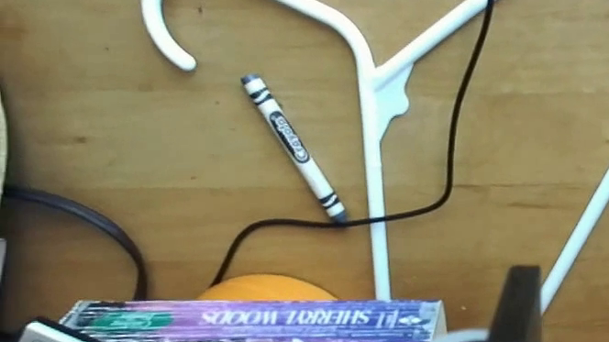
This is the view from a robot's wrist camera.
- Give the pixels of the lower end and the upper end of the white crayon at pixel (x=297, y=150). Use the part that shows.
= (x=343, y=221) and (x=247, y=74)
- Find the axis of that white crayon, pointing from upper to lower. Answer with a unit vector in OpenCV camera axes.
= x=0.51, y=0.86, z=0.03
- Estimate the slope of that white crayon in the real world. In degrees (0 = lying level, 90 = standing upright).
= 1°
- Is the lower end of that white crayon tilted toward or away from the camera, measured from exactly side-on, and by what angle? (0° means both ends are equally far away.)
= 0°
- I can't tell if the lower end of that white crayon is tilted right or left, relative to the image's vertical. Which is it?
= right
